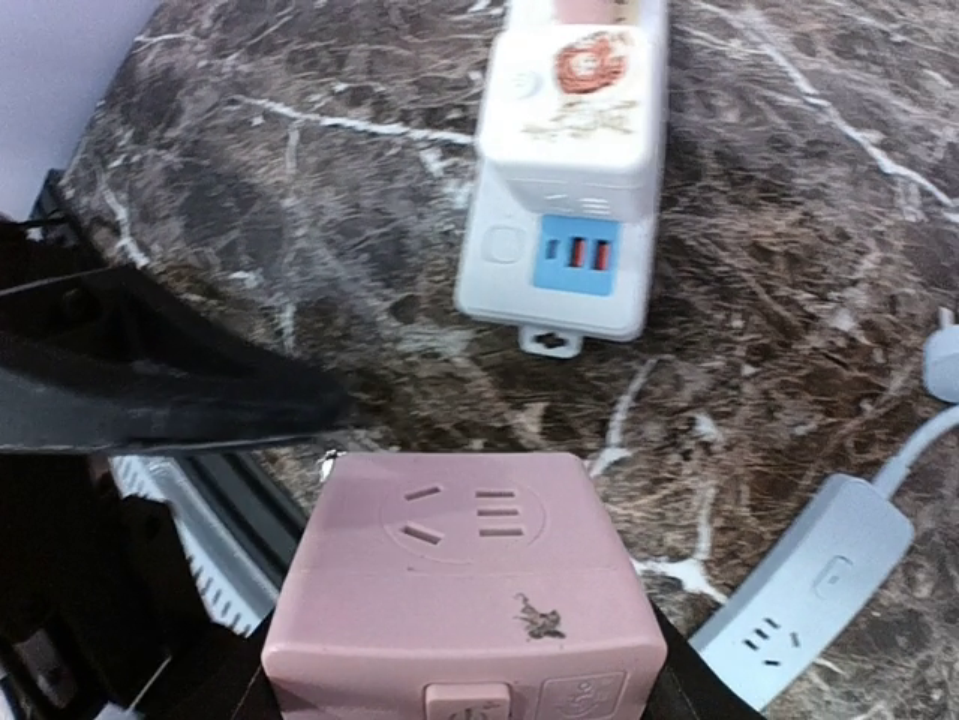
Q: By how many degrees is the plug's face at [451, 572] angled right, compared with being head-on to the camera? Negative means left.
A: 1
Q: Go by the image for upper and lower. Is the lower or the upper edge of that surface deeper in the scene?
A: The upper edge
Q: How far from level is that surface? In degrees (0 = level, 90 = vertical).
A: 69 deg
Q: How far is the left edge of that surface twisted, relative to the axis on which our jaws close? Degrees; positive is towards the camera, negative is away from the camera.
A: 2
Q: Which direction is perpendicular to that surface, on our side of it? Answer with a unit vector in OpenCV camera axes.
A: [0.03, -0.94, -0.33]
